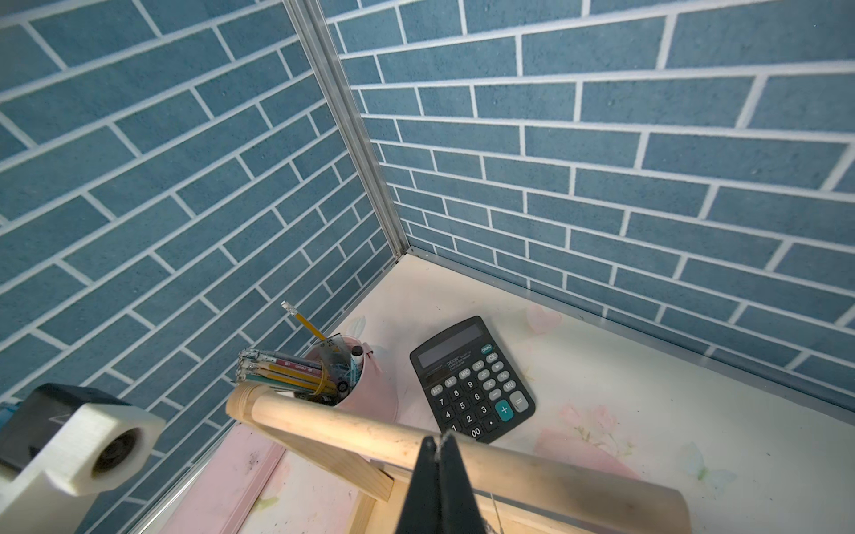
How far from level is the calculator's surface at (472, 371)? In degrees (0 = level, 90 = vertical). 8°
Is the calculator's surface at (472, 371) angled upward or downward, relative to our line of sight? Up
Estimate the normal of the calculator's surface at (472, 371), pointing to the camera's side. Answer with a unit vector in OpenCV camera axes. x=-0.19, y=-0.61, z=-0.77
